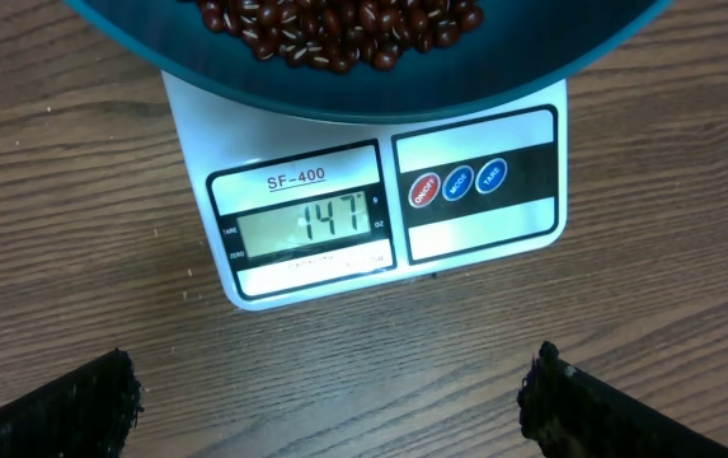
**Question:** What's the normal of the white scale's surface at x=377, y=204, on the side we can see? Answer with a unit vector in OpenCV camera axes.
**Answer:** (0.15, 0.30, -0.94)

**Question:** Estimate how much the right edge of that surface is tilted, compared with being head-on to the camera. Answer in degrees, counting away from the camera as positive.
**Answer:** 11

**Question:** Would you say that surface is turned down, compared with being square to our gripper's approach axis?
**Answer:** no

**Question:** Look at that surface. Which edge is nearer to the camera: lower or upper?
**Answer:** upper

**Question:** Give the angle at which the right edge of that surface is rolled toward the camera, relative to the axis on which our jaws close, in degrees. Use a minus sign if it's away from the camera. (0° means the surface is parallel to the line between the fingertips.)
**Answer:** -6

